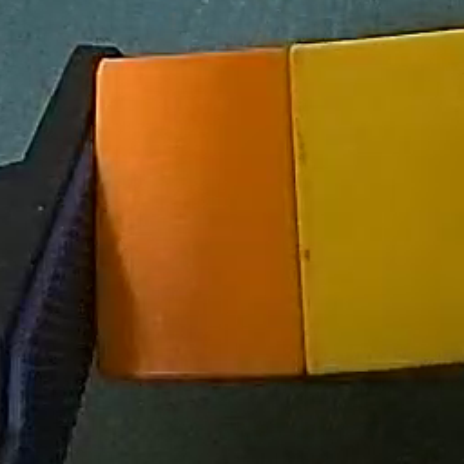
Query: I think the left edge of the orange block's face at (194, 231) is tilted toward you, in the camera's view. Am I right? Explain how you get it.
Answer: Normal (right, down, forward): x=-0.19, y=-0.09, z=-0.98
Result: No
